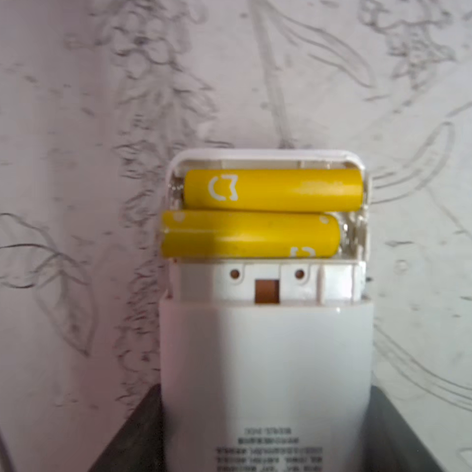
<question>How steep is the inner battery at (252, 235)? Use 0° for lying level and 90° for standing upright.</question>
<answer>15 deg</answer>
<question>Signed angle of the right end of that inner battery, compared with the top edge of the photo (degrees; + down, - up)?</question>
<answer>0</answer>
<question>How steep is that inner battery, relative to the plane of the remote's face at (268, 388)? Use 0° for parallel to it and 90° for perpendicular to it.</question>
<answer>2 deg</answer>
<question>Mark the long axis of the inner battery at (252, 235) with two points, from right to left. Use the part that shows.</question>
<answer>(341, 235) and (161, 235)</answer>
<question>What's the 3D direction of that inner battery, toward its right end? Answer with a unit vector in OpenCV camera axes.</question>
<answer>[1.00, 0.00, -0.01]</answer>
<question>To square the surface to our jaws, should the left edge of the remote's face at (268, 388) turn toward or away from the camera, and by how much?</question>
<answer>turn it 1 deg away from the camera</answer>
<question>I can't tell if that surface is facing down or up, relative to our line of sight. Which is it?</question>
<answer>down</answer>
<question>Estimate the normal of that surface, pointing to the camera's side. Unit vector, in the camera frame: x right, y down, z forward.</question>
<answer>[-0.05, 0.09, -0.99]</answer>
